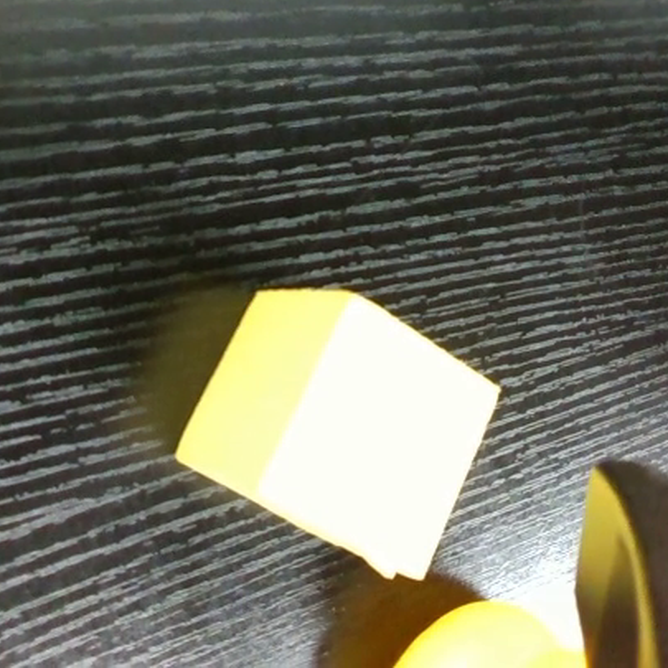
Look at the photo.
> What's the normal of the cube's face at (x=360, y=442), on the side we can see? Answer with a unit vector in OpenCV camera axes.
[0.50, 0.06, -0.86]
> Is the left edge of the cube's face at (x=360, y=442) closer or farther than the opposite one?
Closer.
